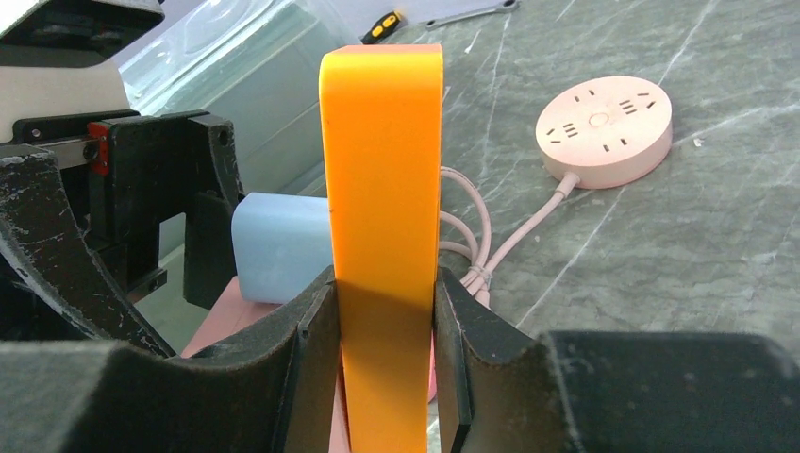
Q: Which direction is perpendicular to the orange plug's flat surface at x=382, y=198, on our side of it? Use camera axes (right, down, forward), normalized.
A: x=-0.06, y=0.52, z=-0.85
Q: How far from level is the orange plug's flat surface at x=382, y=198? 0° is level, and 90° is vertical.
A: 70 degrees
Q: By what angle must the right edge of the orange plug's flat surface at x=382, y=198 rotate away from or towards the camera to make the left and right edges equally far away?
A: turn it 6 degrees away from the camera
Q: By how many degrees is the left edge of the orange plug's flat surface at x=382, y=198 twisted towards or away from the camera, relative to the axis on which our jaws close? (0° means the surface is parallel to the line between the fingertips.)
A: 2 degrees away
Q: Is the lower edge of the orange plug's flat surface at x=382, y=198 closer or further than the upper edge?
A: further
